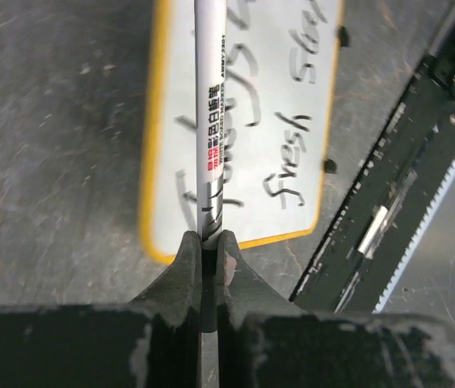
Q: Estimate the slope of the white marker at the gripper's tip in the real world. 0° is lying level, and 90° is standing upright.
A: 16°
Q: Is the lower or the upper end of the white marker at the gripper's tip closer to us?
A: upper
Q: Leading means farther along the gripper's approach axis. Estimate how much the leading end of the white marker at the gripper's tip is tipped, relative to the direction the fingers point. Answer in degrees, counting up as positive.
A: 60
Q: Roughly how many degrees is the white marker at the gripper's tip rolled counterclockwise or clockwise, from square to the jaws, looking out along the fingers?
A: clockwise by 1°
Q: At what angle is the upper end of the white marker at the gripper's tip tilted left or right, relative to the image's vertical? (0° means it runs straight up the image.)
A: 0°
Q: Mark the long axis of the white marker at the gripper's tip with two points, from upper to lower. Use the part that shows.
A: <211, 0> and <209, 249>
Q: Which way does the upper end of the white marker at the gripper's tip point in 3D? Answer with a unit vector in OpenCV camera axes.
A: x=0.03, y=-0.94, z=-0.35
